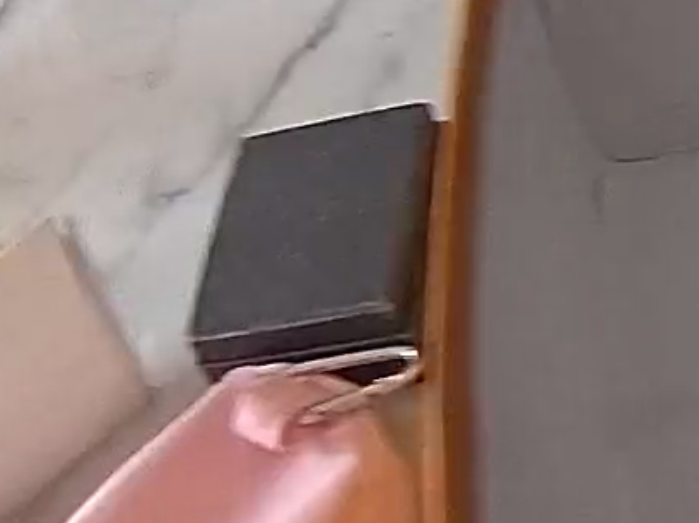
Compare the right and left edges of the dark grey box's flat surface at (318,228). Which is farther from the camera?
The left edge.
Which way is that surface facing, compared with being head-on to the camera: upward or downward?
Upward.
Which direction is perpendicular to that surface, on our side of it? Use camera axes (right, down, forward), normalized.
x=-0.41, y=-0.59, z=-0.69
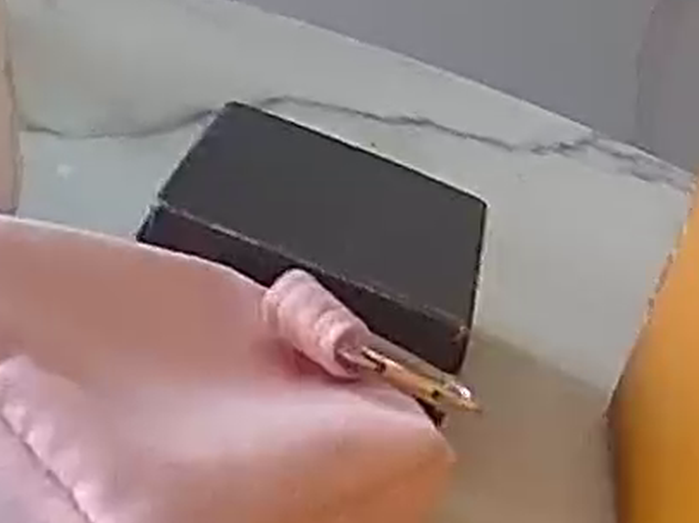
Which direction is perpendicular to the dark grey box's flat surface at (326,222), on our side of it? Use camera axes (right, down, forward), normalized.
x=0.31, y=-0.84, z=-0.45
